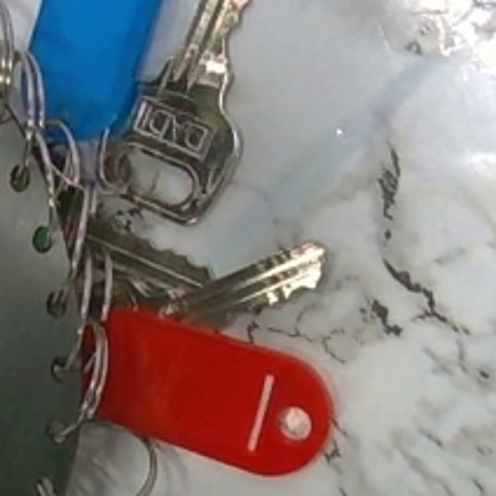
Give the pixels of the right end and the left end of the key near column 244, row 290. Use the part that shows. column 328, row 260 and column 163, row 319
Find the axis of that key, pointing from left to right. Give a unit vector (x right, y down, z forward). (0.89, -0.33, -0.31)
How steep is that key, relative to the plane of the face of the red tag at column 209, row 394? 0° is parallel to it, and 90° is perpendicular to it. 4 deg
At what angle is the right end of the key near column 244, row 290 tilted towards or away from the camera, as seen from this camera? towards the camera by 19 deg
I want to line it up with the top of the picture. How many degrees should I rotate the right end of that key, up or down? turn it down by 20 deg
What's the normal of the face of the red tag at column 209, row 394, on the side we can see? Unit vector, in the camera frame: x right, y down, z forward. (-0.24, 0.03, -0.97)
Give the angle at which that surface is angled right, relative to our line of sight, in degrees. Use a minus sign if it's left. -16
